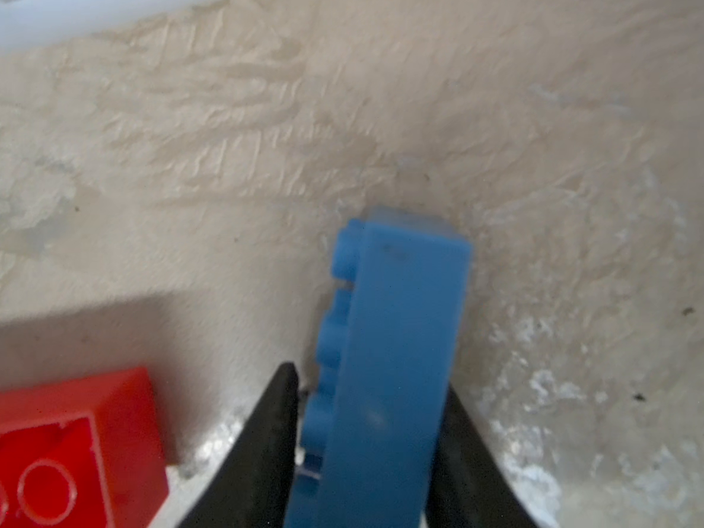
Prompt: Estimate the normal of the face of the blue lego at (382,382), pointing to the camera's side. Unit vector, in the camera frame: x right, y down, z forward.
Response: (-0.05, 0.23, -0.97)

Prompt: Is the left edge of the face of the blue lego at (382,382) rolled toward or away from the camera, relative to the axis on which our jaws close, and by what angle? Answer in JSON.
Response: {"direction": "away", "degrees": 2}

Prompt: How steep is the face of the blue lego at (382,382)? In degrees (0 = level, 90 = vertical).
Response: 2°.

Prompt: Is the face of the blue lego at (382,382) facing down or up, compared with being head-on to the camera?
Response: Down.

